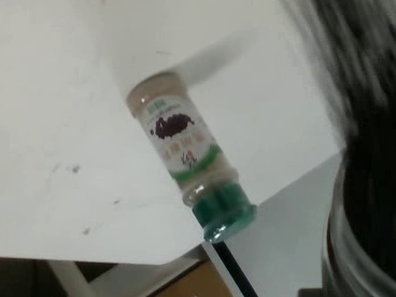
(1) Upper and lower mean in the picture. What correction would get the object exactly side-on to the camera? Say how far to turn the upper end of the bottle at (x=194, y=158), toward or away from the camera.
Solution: Turn it toward the camera by 18 deg.
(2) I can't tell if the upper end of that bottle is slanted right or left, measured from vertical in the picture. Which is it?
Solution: Left.
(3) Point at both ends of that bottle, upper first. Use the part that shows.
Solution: (x=148, y=78) and (x=237, y=232)
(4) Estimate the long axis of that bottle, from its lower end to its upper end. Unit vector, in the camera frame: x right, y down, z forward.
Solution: x=-0.47, y=-0.83, z=0.31
